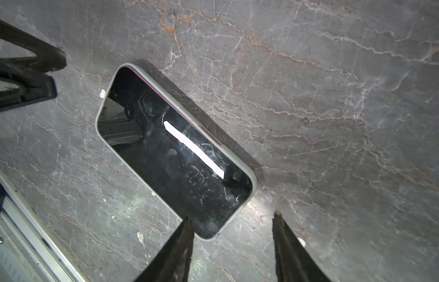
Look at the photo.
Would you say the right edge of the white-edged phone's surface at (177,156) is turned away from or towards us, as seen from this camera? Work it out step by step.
Normal (right, down, forward): [-0.34, 0.18, -0.92]
Result: Towards us.
